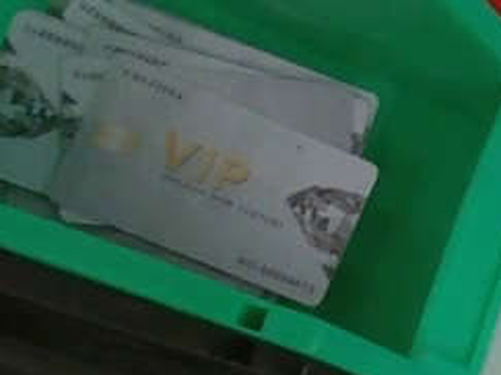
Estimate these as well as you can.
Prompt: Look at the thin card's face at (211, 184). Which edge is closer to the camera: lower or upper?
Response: The lower edge

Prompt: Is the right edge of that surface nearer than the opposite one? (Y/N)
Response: Y

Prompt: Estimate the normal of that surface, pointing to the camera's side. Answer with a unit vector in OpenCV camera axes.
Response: (-0.27, -0.31, -0.91)

